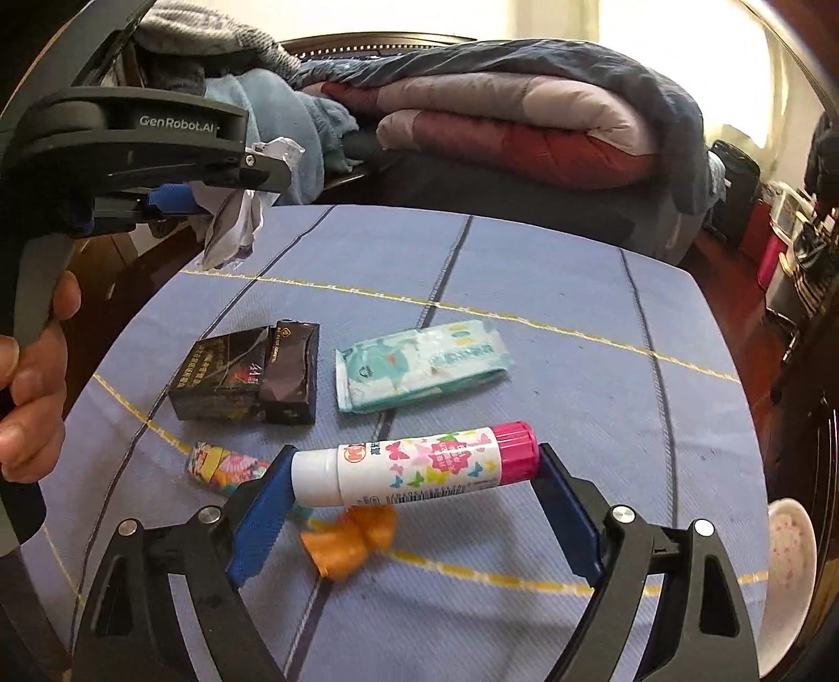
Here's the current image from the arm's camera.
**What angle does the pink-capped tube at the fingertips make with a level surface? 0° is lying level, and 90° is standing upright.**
2°

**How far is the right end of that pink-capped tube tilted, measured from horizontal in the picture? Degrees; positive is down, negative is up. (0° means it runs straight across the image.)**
-7

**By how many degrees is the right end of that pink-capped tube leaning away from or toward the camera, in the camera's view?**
away by 2°

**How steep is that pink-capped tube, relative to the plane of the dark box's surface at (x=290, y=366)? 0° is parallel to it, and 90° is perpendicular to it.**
3°

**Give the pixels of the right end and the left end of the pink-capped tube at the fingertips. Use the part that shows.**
(x=538, y=448) and (x=292, y=479)

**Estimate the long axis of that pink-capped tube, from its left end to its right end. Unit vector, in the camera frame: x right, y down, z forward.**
(0.99, -0.11, 0.09)

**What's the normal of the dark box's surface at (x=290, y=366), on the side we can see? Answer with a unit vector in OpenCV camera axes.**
(0.05, -0.66, -0.75)

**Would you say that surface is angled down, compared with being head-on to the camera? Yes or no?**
no

